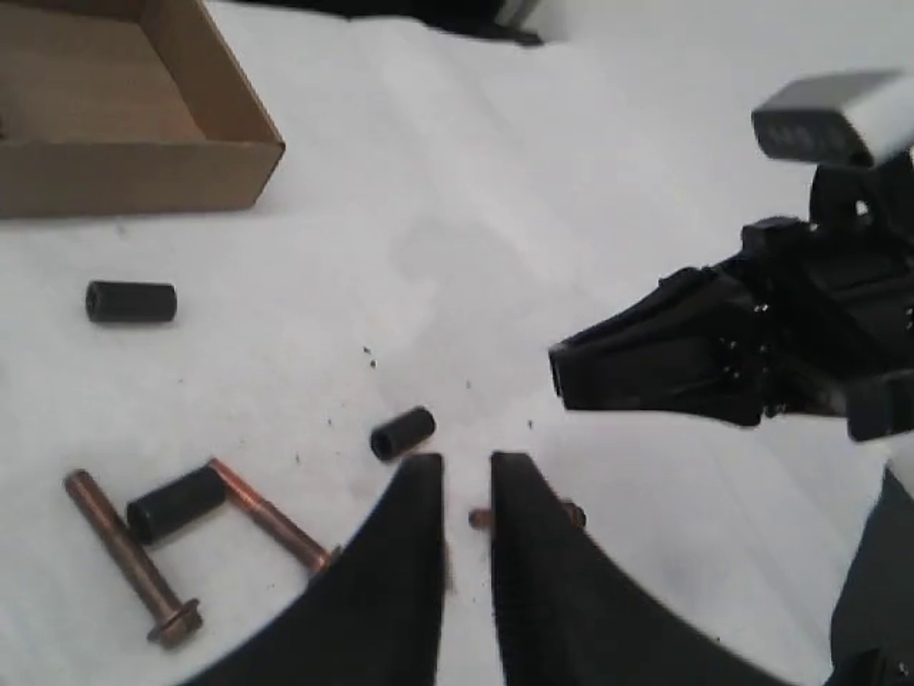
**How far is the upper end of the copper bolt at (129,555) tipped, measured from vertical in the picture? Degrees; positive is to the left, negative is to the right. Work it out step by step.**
Ends: upper (72,472); lower (187,638)
Result: 35

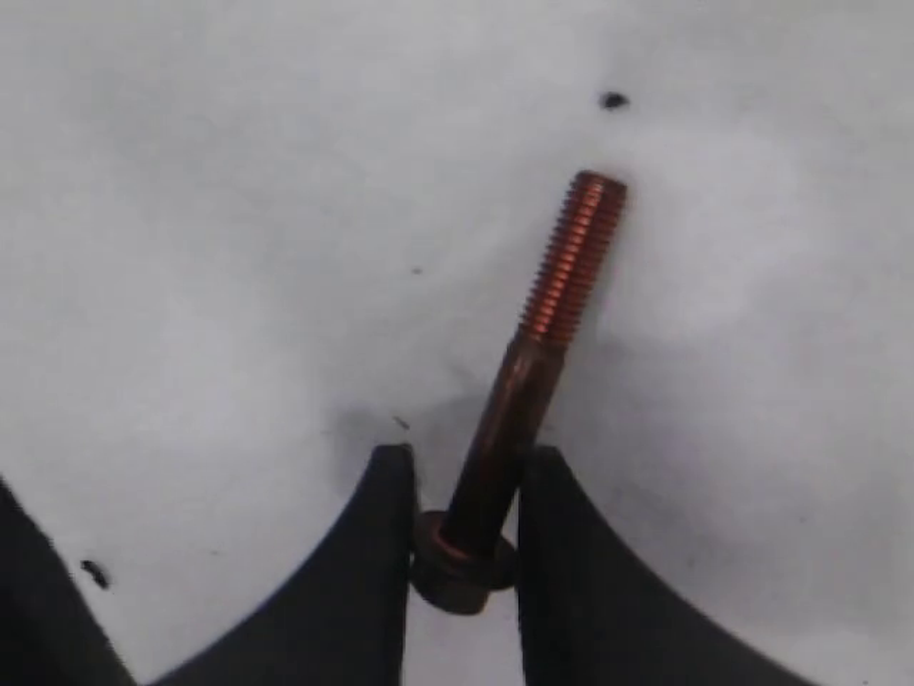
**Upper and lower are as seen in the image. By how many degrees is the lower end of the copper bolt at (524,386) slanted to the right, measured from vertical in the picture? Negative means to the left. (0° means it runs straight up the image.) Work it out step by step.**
Ends: lower (442,608); upper (603,176)
Result: -20

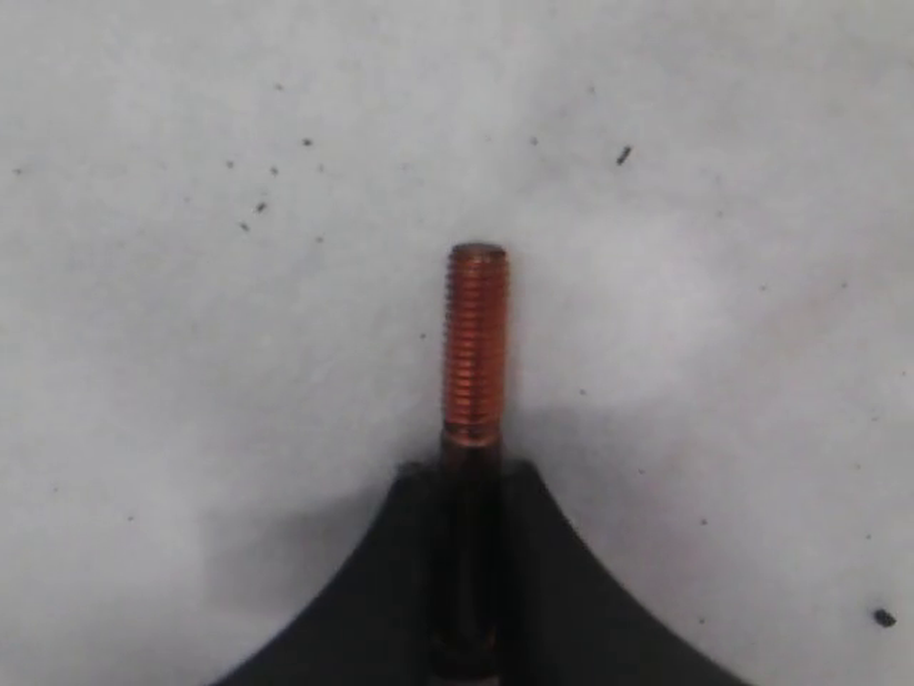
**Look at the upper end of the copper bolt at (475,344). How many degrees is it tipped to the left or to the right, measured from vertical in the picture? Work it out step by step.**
Ends: upper (479,243); lower (472,447)
Result: 2° right

